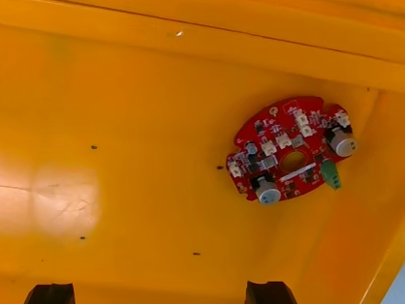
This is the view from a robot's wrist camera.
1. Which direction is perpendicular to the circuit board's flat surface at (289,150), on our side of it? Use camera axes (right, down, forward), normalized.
x=0.21, y=0.59, z=-0.78
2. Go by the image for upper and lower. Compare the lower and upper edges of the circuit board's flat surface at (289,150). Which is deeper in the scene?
The lower edge.
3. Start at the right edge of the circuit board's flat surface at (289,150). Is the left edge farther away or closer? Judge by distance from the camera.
Closer.
